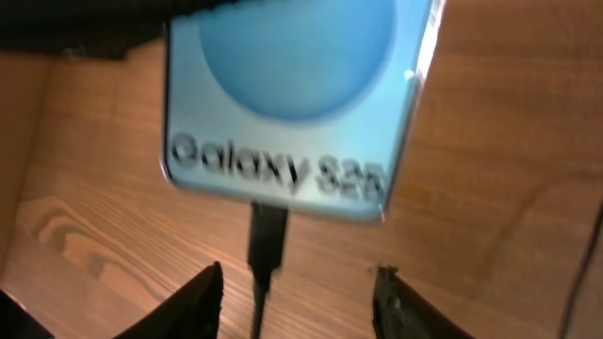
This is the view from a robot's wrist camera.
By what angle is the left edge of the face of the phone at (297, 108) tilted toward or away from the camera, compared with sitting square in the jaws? Away by 6 degrees
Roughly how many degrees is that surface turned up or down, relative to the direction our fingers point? Up by 14 degrees
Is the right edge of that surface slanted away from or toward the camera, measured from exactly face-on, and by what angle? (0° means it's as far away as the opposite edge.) Toward by 7 degrees
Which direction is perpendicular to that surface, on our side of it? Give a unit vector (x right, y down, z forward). x=-0.11, y=0.19, z=-0.98
